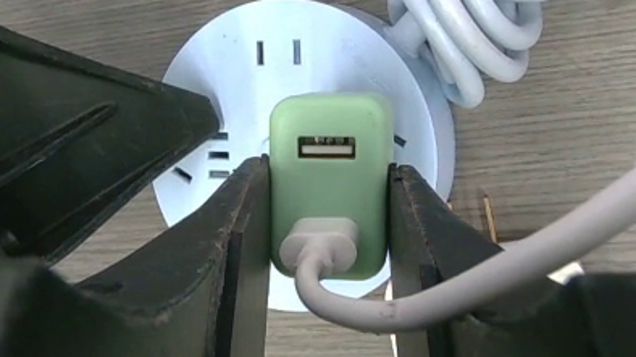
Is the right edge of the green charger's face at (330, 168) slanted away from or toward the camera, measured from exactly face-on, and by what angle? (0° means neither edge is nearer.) toward the camera by 5 degrees
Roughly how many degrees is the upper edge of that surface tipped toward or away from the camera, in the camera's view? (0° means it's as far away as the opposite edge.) away from the camera by 2 degrees
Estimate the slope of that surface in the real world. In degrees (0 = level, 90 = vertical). 14 degrees
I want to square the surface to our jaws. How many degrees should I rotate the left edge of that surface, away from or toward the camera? turn it toward the camera by 4 degrees
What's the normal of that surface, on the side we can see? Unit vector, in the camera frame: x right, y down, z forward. x=-0.11, y=-0.02, z=-0.99
